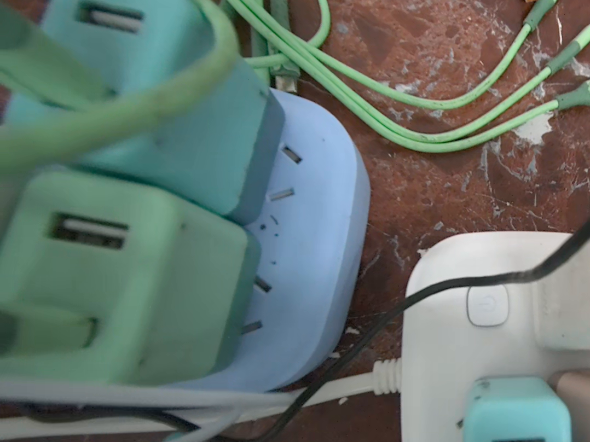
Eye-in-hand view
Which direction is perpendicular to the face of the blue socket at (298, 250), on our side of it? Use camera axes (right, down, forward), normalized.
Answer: [-0.26, -0.21, -0.94]
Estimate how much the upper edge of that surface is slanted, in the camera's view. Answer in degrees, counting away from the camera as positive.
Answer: 9
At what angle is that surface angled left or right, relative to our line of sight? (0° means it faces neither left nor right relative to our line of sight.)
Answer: 15 degrees left
